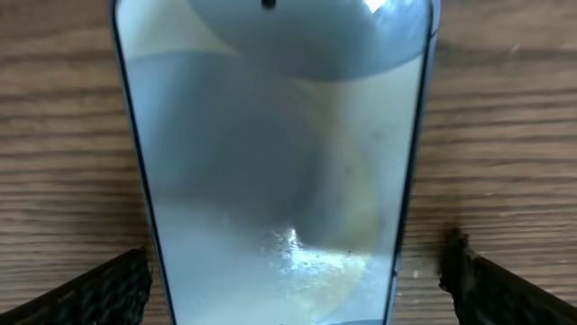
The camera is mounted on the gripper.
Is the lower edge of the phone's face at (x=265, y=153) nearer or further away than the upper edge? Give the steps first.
Normal (right, down, forward): (-0.01, 0.36, -0.93)
Result: further away
